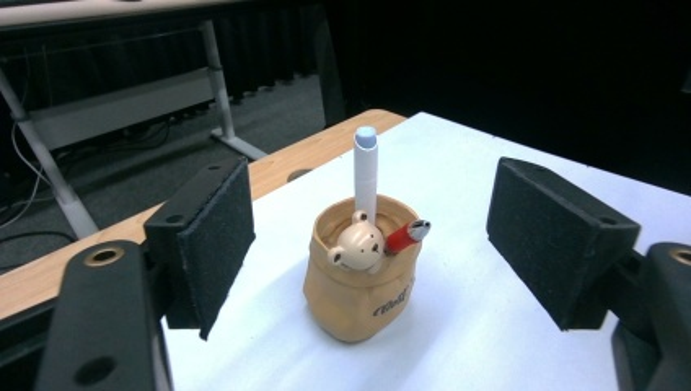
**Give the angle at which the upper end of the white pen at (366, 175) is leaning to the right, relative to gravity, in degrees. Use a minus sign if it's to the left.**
-2

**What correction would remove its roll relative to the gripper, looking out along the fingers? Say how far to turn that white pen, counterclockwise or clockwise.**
turn it CW by 3°

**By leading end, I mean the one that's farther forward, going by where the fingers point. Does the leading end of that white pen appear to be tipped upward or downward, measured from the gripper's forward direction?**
down

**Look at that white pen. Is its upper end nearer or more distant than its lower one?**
nearer

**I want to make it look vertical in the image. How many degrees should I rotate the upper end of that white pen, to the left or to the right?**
turn it right by 1°

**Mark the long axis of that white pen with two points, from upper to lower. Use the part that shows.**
(365, 126) and (366, 224)

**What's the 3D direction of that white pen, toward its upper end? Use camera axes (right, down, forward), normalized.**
(-0.04, -0.77, -0.64)

